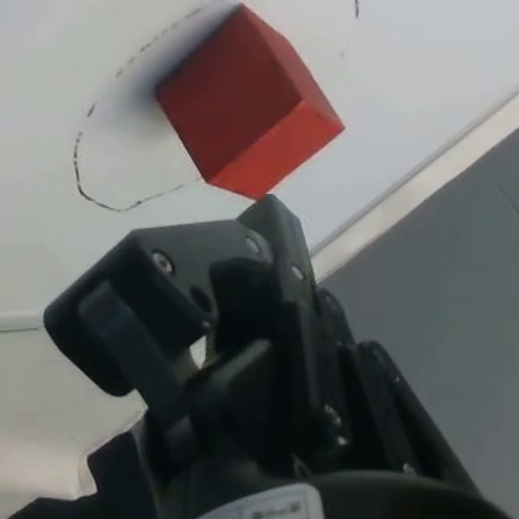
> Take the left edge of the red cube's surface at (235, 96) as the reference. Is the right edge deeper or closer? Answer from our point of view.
closer
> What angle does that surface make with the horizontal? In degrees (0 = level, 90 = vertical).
89 degrees
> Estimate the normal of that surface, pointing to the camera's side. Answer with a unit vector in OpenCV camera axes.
(-0.52, 0.01, -0.85)
